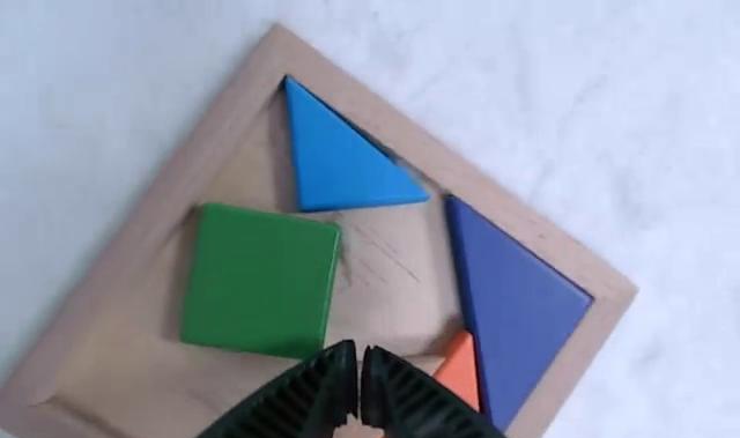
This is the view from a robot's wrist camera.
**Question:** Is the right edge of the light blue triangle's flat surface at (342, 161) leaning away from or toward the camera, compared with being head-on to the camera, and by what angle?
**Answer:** 3 deg away

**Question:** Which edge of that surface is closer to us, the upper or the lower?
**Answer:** lower

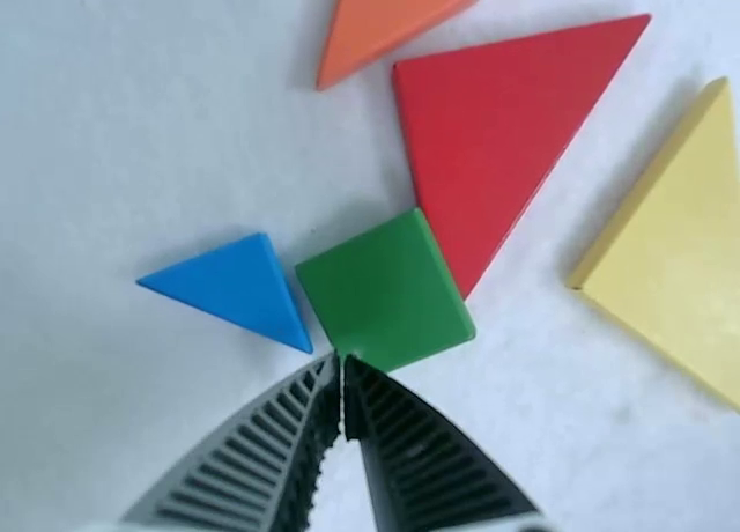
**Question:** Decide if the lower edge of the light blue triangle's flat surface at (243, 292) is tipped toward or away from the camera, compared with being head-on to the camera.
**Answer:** away

